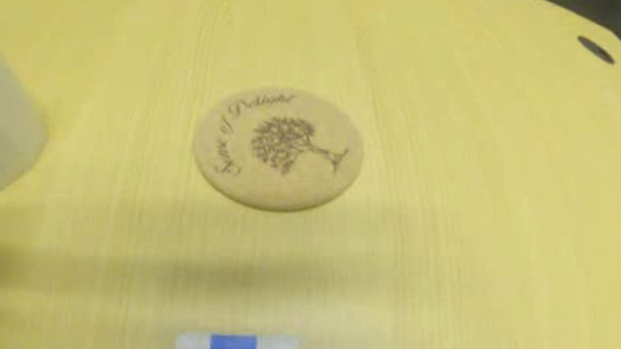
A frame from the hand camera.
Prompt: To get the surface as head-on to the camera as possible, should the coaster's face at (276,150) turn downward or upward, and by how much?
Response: Turn it down by 36 deg

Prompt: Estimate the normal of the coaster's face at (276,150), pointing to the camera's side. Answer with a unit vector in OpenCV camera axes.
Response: [0.12, -0.54, -0.84]

